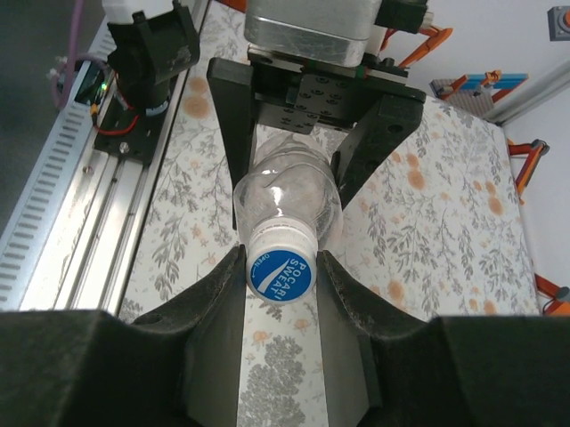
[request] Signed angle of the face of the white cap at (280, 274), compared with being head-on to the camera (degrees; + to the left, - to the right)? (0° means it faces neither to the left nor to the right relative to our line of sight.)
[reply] 1
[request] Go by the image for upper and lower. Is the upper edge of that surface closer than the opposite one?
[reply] Yes.
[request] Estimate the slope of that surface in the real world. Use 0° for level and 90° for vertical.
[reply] 49 degrees.
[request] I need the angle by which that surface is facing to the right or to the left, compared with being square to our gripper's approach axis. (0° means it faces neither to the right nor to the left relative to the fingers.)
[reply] 0 degrees.
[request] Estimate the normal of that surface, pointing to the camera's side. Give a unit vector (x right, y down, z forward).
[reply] x=-0.01, y=0.38, z=-0.92
